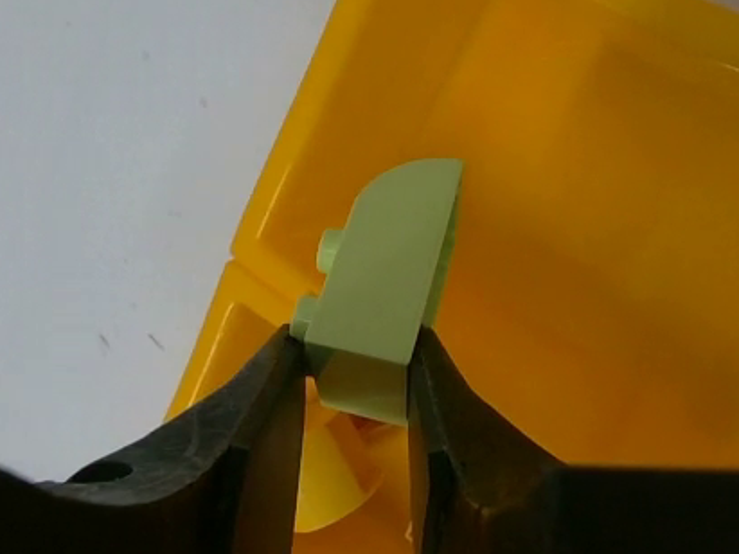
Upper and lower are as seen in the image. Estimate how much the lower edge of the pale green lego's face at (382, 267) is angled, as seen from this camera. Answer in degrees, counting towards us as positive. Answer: 29
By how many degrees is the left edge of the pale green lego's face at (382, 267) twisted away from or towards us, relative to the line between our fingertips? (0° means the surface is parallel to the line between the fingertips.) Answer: away from us by 5 degrees
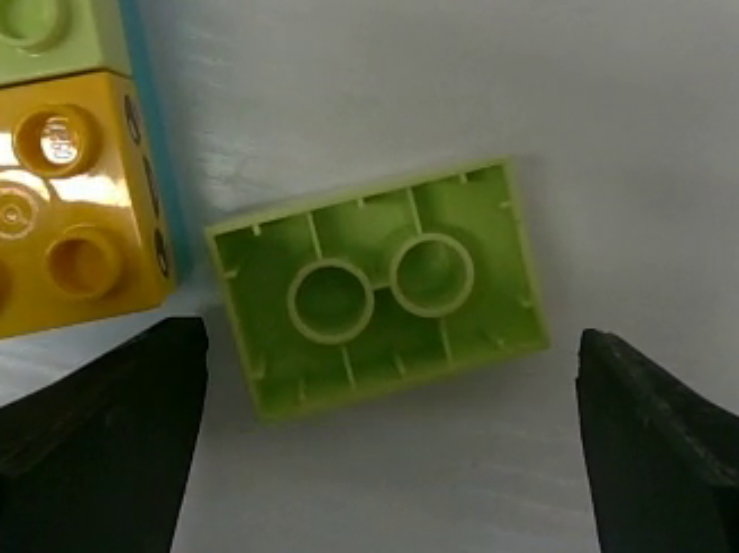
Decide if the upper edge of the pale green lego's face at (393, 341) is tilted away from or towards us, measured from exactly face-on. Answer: towards us
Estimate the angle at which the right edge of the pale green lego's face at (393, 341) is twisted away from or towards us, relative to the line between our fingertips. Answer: away from us by 7 degrees
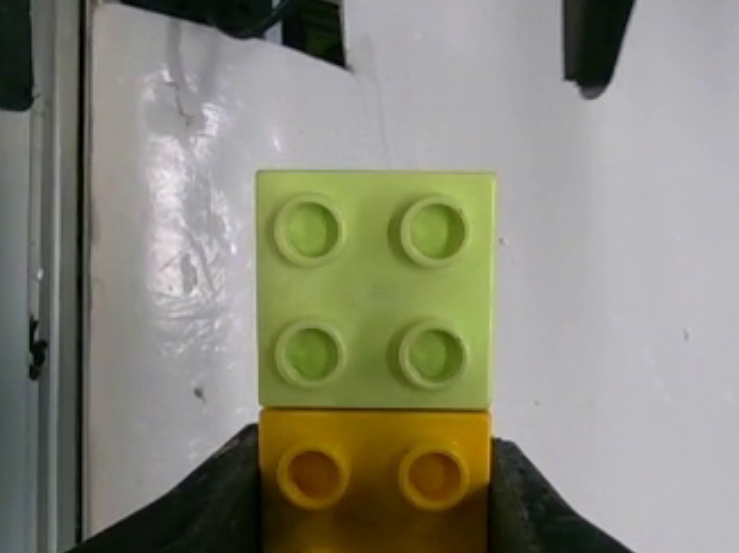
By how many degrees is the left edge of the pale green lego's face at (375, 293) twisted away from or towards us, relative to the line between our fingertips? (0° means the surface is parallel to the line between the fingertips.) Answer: towards us by 1 degree
